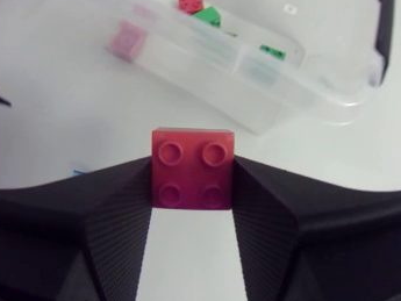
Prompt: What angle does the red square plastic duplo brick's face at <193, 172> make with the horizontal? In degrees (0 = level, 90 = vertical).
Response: 20°.

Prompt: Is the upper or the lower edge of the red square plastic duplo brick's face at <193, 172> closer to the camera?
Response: Upper.

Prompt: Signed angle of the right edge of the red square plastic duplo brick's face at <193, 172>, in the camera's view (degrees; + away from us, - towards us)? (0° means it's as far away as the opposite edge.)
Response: -1

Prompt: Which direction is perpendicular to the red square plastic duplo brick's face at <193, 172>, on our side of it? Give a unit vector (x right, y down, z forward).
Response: x=0.01, y=0.18, z=-0.98

